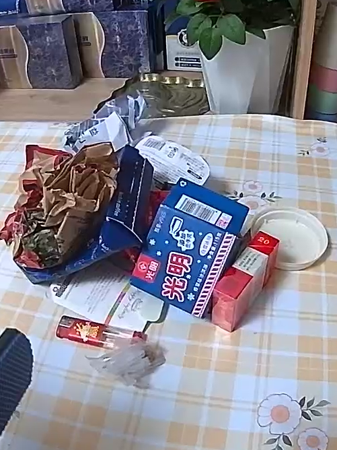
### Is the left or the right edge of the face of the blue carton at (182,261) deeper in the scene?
the left edge

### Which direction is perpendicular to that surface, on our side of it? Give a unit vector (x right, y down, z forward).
[-0.29, -0.03, -0.96]

